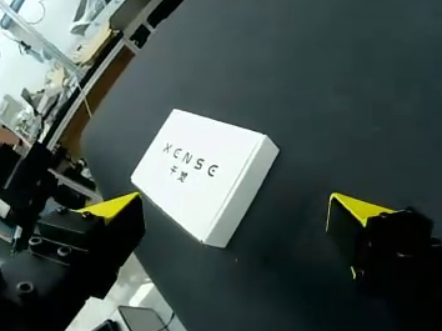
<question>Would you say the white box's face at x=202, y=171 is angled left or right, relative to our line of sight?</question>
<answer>left</answer>
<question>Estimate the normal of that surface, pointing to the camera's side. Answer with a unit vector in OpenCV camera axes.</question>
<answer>x=-0.57, y=-0.40, z=-0.72</answer>
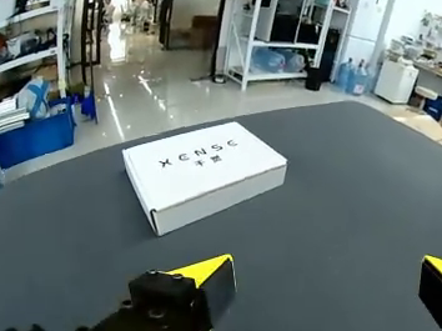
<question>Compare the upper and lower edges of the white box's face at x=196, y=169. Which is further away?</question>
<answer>upper</answer>
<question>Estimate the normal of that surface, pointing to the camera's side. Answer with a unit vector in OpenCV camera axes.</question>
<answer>x=0.02, y=-0.82, z=-0.57</answer>
